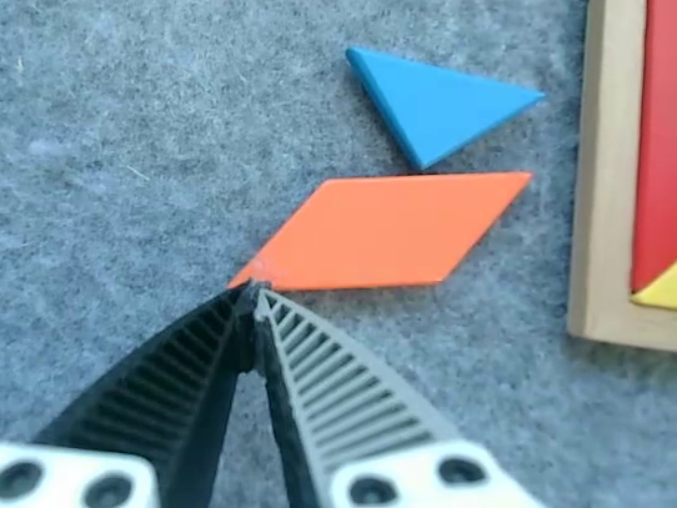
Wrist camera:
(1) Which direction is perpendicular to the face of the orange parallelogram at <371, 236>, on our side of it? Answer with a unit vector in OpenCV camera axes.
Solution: [0.09, -0.02, -1.00]
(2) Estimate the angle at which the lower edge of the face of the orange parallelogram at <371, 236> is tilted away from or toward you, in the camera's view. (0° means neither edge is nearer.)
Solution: 3° toward me
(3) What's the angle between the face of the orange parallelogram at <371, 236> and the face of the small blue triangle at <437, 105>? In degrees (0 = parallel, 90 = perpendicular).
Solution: 3°
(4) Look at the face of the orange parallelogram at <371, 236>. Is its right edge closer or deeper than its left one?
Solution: Deeper
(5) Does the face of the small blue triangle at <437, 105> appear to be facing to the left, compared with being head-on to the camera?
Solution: Nope
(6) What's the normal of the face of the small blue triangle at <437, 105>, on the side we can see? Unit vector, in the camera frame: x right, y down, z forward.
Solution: [0.09, 0.03, -1.00]
